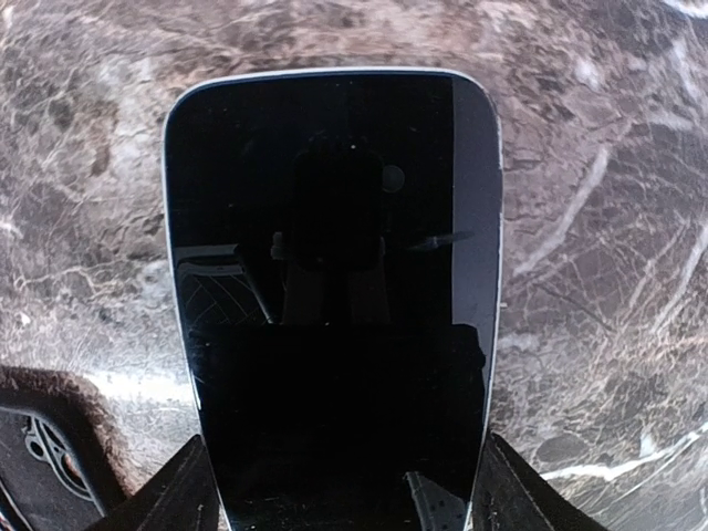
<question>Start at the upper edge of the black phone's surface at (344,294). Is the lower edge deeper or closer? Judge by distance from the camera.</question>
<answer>deeper</answer>
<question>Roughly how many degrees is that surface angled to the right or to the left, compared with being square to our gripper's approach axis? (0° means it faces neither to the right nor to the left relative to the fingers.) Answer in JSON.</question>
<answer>{"direction": "right", "degrees": 1}</answer>
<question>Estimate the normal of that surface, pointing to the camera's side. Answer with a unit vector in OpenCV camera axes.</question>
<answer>[0.04, 0.17, -0.98]</answer>
